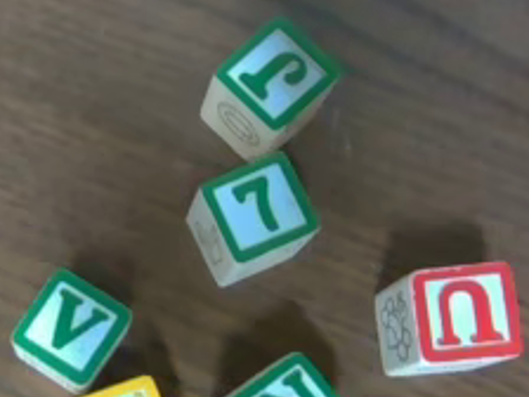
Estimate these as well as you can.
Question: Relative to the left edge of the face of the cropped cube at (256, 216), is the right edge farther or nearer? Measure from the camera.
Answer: Farther

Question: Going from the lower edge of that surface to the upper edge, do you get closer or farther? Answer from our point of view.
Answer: Farther

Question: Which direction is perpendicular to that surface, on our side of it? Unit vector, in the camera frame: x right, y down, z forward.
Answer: (0.21, -0.34, -0.92)

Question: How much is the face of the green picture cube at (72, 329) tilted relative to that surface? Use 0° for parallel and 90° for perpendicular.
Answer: 1 degree

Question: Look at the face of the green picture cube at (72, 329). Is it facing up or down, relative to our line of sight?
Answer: Up

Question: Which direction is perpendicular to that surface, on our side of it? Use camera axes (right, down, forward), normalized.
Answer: (0.22, -0.35, -0.91)

